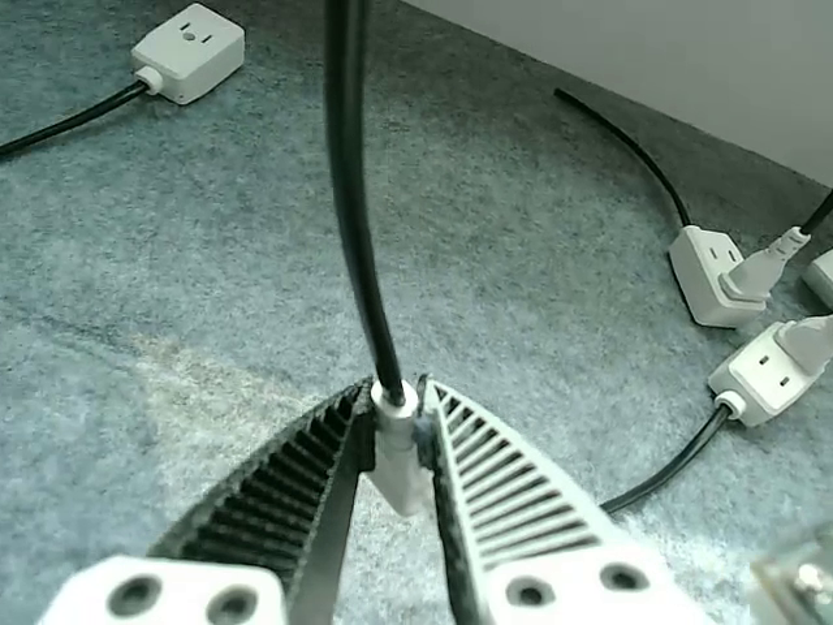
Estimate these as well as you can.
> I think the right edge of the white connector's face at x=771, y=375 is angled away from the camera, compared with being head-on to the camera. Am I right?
yes
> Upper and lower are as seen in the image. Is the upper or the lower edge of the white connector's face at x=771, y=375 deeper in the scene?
upper
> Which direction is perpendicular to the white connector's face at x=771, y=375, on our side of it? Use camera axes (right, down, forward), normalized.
x=0.14, y=-0.46, z=-0.88
